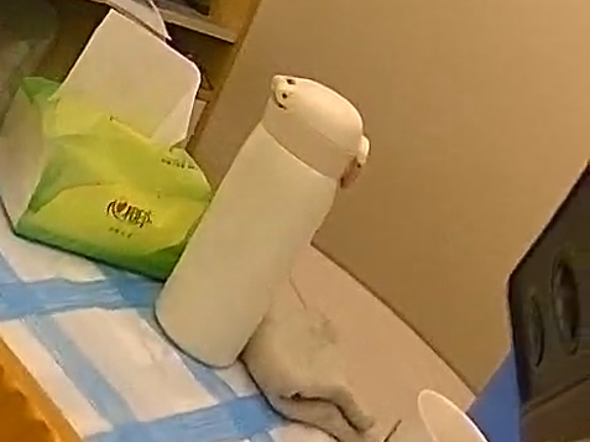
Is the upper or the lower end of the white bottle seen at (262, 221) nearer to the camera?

The upper end

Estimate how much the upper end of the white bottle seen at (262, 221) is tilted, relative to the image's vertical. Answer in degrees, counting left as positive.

-31

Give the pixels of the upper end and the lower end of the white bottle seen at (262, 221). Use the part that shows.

(334, 90) and (181, 348)

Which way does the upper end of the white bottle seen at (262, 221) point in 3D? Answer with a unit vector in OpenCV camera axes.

x=0.56, y=-0.79, z=-0.27

